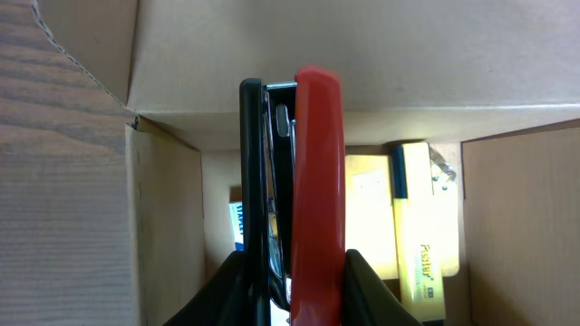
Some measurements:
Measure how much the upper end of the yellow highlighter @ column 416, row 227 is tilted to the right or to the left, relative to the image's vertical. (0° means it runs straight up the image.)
left by 5 degrees
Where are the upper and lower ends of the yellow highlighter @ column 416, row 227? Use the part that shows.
column 409, row 143 and column 423, row 321
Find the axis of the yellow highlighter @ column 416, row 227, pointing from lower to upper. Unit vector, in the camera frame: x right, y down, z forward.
[-0.08, -1.00, 0.02]
